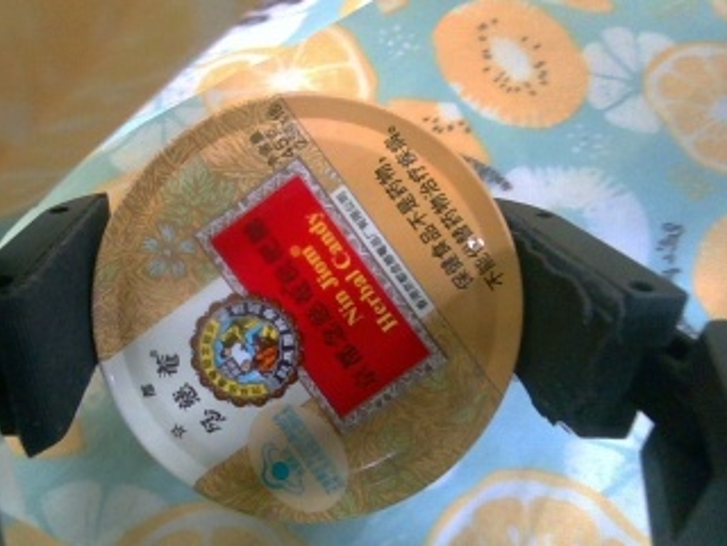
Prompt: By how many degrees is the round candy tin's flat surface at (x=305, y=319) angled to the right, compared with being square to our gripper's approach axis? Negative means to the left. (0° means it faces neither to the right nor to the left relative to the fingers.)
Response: -1

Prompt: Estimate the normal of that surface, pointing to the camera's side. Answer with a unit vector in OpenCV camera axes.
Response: [0.19, -0.01, -0.98]

